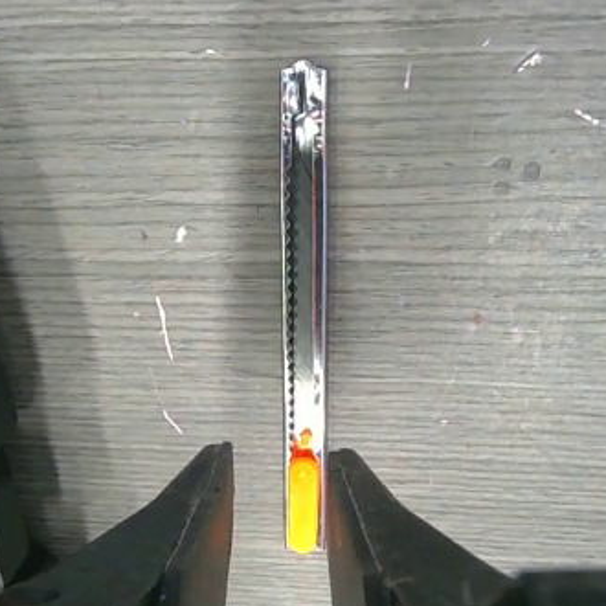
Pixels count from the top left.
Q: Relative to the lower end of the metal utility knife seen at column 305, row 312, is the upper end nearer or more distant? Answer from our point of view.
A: nearer
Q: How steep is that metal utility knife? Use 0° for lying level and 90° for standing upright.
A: 3°
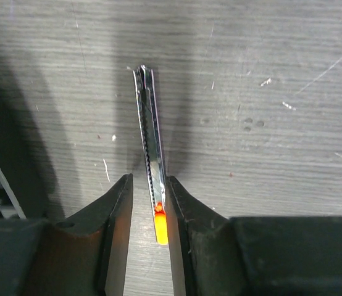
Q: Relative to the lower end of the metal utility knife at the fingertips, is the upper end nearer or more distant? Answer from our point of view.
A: nearer
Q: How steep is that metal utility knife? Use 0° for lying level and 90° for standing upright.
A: 2°
